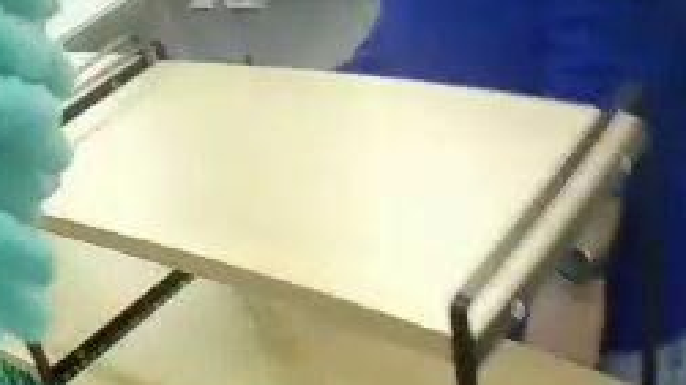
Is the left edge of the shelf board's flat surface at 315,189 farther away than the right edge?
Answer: yes
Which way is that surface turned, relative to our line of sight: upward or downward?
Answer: up
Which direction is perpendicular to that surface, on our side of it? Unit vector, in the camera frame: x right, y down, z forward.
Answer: [-0.23, -0.84, -0.50]
